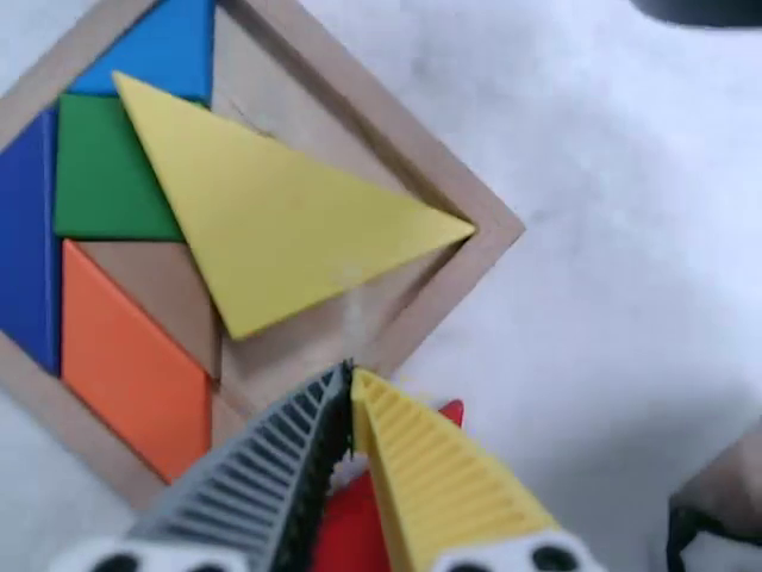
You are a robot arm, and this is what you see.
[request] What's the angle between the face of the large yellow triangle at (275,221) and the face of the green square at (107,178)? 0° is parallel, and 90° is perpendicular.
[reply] 0 degrees.
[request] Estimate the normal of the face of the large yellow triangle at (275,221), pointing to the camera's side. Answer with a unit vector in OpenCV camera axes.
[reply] x=0.10, y=-0.06, z=-0.99
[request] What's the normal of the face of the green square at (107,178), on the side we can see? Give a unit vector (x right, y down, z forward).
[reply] x=0.10, y=-0.05, z=-0.99
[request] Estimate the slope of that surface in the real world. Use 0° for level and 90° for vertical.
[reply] 2 degrees.
